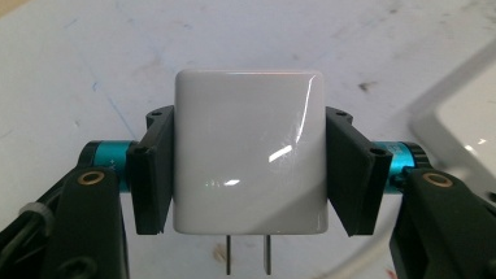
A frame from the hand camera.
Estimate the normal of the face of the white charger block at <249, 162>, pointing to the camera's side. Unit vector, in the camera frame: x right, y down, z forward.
[0.07, -0.03, -1.00]
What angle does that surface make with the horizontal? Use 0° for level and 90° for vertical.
11°
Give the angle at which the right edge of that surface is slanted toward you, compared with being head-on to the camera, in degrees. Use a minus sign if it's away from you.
-4
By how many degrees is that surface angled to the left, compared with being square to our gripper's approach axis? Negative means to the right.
2
